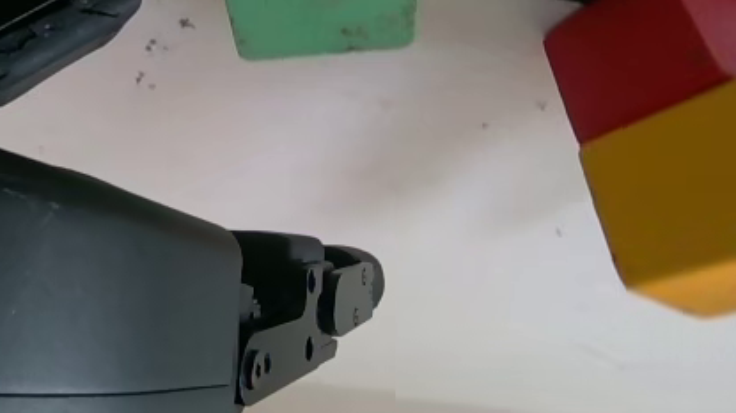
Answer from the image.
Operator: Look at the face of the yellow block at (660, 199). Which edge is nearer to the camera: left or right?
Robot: the right edge
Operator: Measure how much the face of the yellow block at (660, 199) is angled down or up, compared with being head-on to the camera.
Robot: up by 13°
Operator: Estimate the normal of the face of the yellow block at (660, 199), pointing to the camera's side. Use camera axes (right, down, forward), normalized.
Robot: [-0.78, -0.20, -0.59]
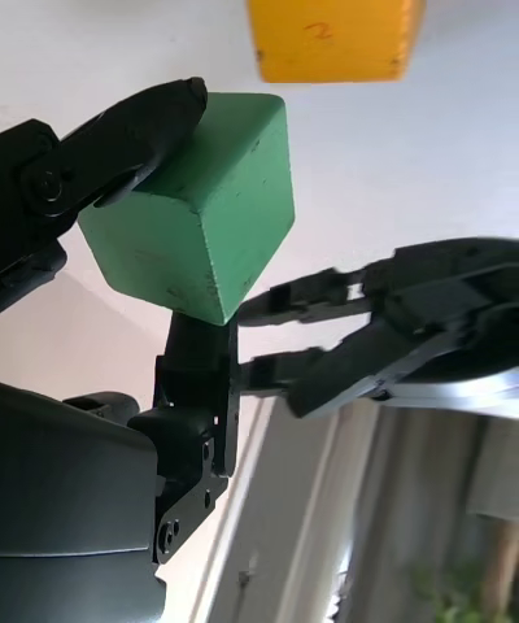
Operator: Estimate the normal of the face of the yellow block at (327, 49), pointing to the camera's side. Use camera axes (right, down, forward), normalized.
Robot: [-0.29, 0.90, -0.33]
